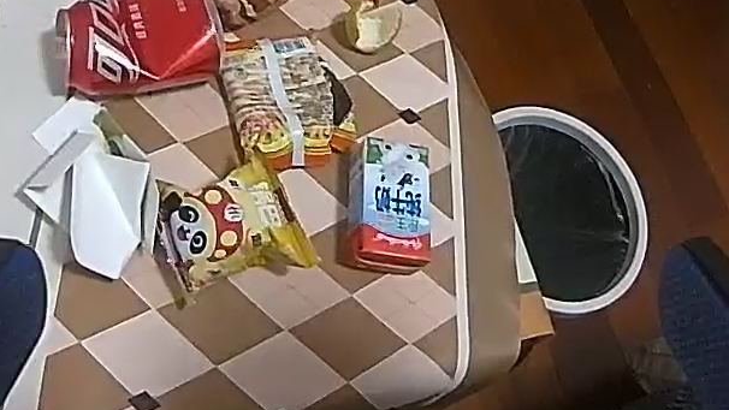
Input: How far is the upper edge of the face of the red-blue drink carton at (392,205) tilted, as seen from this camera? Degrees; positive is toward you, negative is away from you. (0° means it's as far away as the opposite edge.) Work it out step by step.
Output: Normal (right, down, forward): (0.34, -0.37, -0.86)
Result: -24
